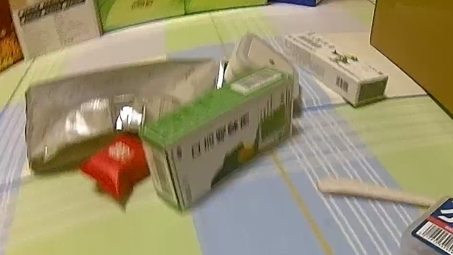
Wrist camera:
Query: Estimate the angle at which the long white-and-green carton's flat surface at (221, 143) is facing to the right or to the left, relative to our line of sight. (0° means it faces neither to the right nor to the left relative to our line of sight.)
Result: 46 degrees to the right
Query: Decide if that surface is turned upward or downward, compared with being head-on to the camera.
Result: Downward
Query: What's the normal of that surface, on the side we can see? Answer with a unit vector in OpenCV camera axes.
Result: (0.68, 0.32, -0.66)
